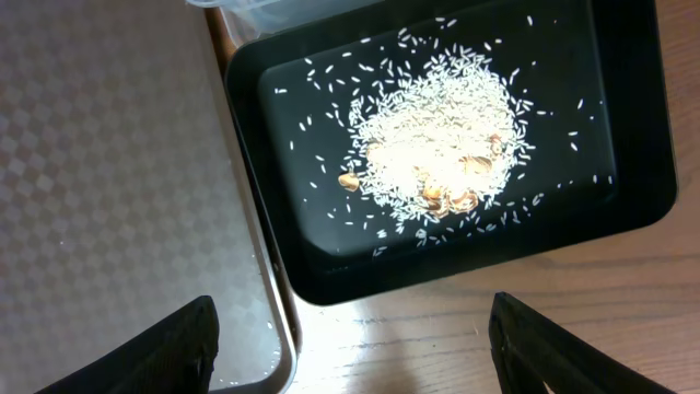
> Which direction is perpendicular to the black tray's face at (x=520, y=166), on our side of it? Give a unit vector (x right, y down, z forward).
(-0.02, 0.18, -0.98)
